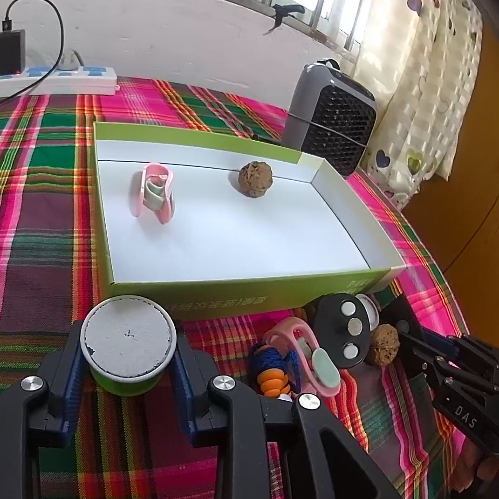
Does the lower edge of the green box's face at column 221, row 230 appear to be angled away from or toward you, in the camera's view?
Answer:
toward
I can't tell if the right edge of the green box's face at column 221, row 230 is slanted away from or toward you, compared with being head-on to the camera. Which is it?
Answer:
away
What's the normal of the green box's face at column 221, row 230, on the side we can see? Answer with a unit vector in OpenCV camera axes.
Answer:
[0.43, -0.64, -0.63]
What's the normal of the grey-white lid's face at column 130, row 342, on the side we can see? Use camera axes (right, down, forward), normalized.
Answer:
[0.33, -0.65, -0.69]
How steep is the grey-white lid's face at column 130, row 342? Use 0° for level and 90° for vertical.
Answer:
7°
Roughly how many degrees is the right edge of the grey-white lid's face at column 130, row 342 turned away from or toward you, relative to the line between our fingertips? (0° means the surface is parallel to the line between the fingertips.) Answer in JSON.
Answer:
{"direction": "none", "degrees": 0}
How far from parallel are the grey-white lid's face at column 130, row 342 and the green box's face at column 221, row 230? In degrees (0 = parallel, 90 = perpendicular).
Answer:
7°
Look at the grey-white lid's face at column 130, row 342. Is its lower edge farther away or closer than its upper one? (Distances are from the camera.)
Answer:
closer
